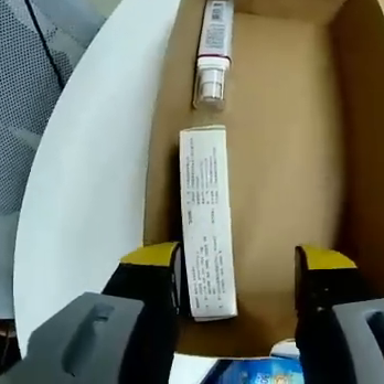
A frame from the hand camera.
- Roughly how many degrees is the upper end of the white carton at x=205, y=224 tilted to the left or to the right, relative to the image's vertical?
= To the left by 4 deg
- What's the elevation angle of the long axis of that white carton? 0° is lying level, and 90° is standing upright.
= 2 deg
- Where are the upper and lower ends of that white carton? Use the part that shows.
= x=200, y=126 and x=215, y=320
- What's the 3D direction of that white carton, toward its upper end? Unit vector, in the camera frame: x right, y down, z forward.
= x=-0.04, y=-1.00, z=0.07
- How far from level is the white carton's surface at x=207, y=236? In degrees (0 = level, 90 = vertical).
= 3 deg
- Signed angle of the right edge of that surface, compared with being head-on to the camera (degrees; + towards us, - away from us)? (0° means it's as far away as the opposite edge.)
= 2
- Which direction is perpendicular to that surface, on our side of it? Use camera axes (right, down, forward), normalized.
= x=-0.09, y=-0.06, z=-0.99
